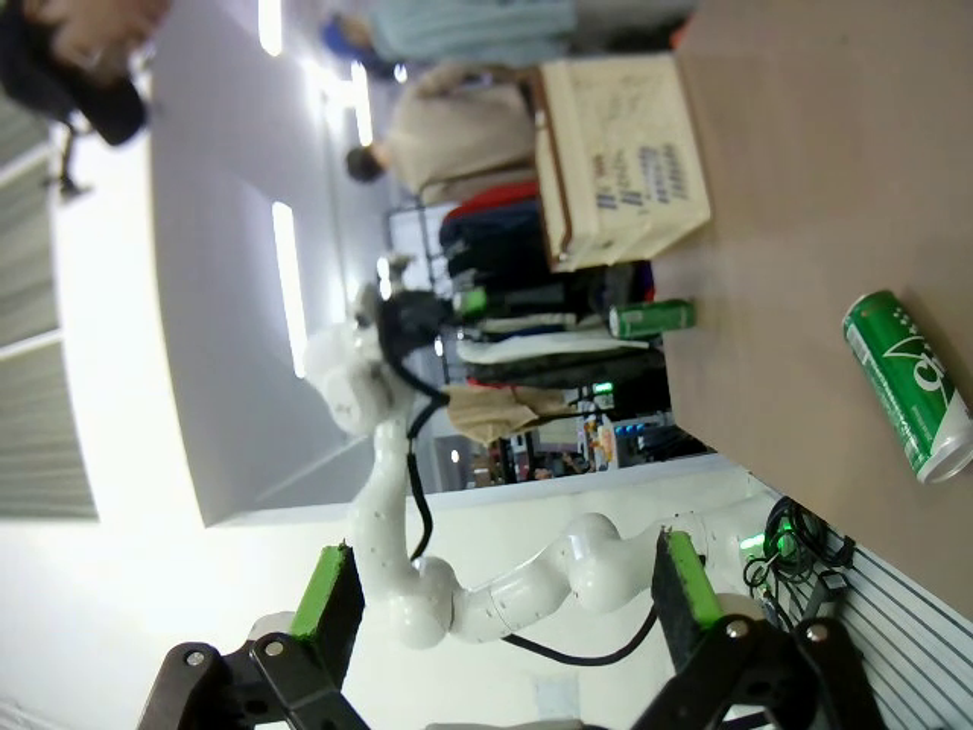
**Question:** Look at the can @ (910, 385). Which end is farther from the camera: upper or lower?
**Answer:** the upper end

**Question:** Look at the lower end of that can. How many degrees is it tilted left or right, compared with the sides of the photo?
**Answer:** 27 degrees right

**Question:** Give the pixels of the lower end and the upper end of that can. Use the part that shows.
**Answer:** (953, 475) and (861, 298)

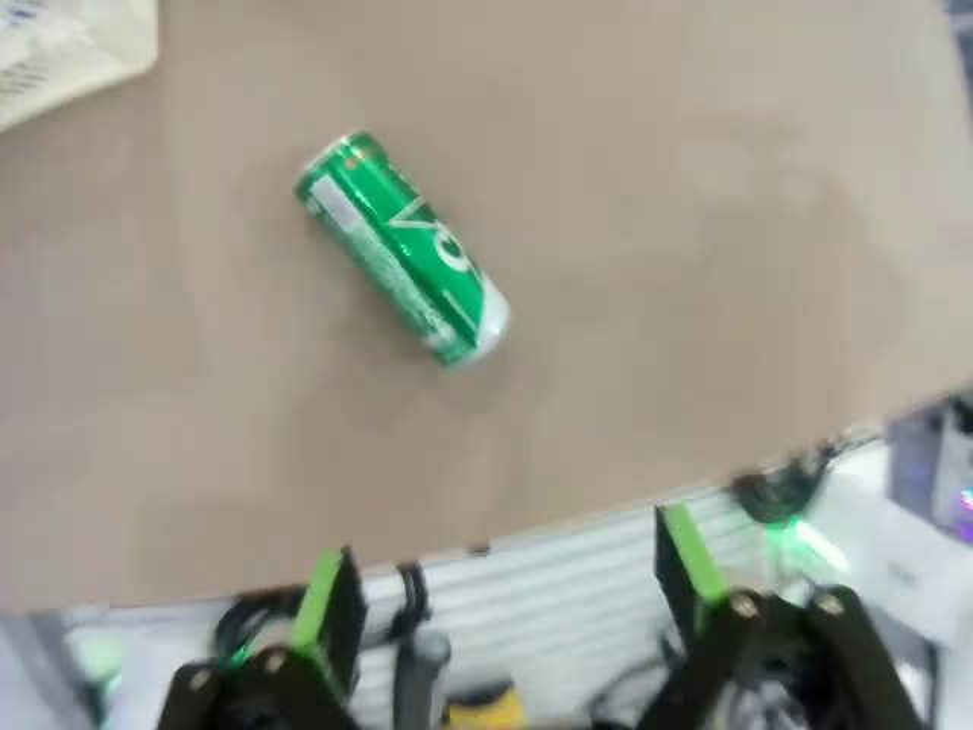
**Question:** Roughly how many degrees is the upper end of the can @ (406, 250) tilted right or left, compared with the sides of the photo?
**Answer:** 40 degrees left

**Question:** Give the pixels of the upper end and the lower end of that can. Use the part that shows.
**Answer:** (322, 150) and (490, 351)

